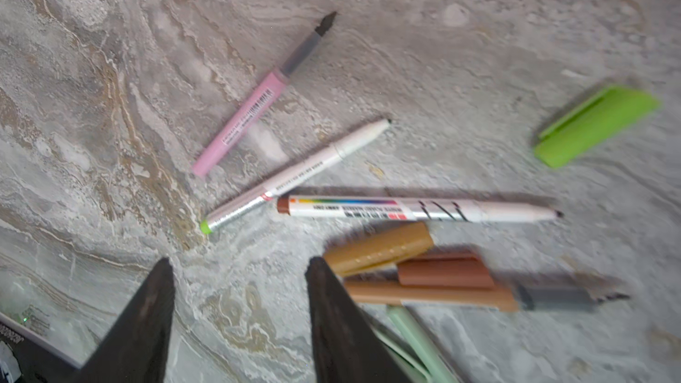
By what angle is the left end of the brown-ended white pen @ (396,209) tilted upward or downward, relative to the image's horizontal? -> up by 2°
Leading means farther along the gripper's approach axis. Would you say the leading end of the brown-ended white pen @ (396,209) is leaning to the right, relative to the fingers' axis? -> nope
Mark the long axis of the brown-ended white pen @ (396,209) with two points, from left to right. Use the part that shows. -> (277,205) and (562,214)
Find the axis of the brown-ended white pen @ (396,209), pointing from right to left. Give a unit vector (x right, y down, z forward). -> [-1.00, 0.03, 0.03]
